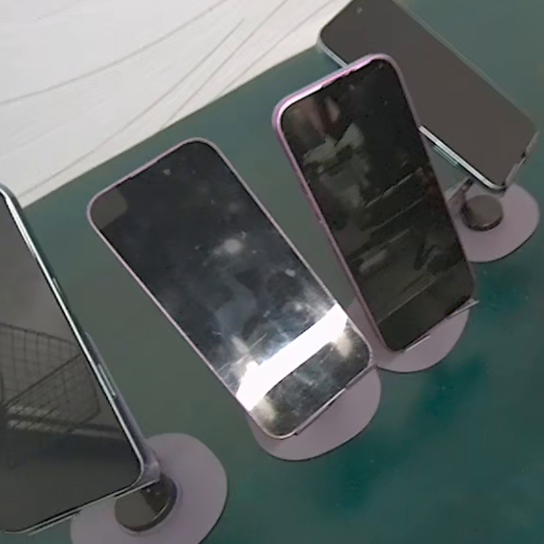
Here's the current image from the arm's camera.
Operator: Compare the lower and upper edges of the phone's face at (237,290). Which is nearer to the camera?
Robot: Lower.
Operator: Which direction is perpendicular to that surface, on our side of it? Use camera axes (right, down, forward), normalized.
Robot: x=0.07, y=-0.17, z=-0.98
